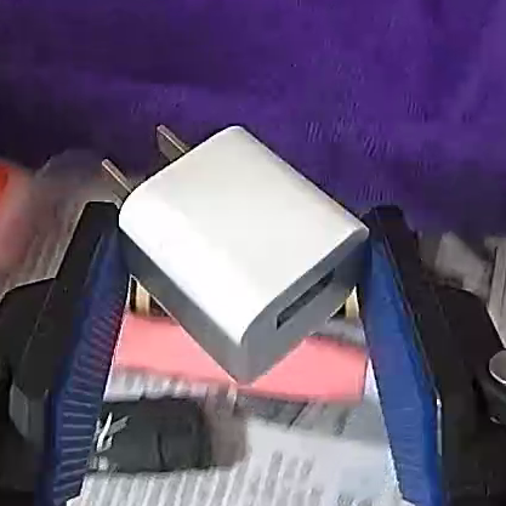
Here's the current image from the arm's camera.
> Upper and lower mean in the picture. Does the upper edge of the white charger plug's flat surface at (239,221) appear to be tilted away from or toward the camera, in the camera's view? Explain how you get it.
Normal (right, down, forward): (-0.10, -0.56, -0.82)
Result: Away.
